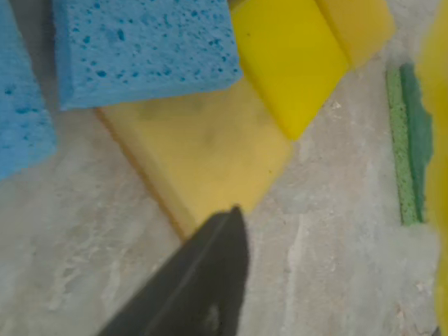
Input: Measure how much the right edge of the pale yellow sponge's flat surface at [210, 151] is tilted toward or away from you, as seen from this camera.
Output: 37 degrees away.
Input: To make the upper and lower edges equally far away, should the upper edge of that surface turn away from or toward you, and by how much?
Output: Turn it 6 degrees toward me.
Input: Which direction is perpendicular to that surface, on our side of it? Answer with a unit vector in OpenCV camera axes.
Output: x=0.61, y=-0.07, z=-0.79
